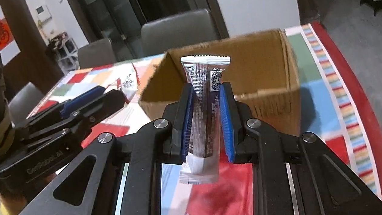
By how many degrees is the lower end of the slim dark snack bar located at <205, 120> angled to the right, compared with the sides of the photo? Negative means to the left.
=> -2
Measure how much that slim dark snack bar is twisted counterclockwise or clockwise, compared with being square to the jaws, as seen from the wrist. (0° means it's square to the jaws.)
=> 3° CW
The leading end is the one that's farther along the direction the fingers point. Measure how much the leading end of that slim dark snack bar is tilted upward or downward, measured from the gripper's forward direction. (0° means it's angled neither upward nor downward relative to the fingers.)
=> 57° up
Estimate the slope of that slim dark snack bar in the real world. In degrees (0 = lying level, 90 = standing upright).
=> 40°
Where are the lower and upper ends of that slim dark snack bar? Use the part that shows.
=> <202, 184> and <208, 54>
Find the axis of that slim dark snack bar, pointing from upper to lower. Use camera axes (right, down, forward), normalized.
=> [-0.05, 1.00, 0.05]
